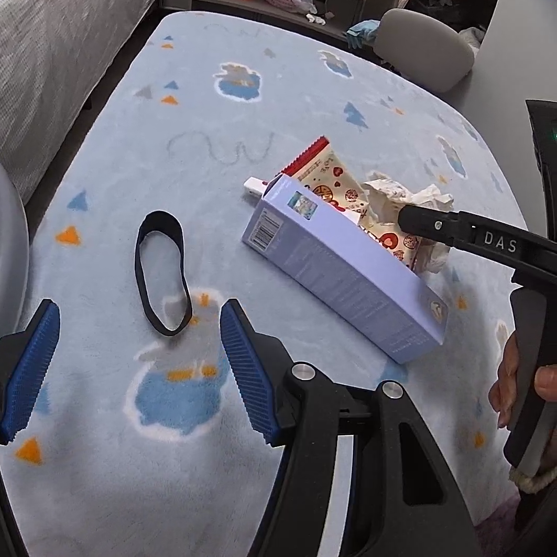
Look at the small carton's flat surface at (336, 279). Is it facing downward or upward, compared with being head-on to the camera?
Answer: Down.
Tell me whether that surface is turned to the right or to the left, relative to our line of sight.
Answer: Left.
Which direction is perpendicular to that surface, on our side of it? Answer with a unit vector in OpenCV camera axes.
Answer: [-0.44, 0.67, -0.60]
